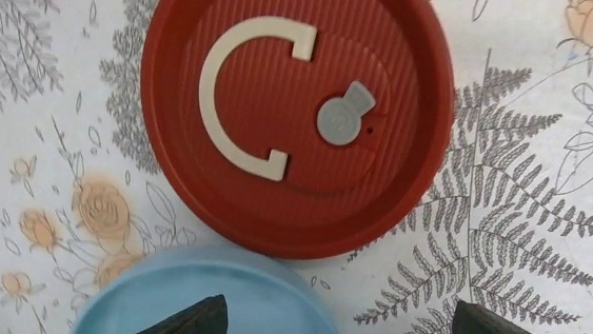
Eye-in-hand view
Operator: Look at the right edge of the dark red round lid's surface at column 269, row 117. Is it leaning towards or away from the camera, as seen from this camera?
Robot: Towards the camera.
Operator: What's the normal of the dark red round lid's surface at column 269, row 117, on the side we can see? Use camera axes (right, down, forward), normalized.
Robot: (-0.26, 0.16, -0.95)
